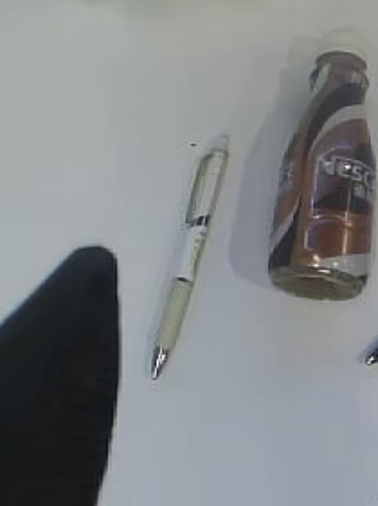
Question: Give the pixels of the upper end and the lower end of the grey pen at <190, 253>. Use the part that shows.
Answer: <220, 134> and <157, 380>

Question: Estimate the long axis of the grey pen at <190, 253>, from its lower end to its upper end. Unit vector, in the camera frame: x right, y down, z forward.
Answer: x=0.24, y=-0.93, z=0.27

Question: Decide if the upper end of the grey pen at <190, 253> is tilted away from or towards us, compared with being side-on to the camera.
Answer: away from us

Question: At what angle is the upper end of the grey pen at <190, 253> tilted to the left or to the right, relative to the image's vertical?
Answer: 14° to the right

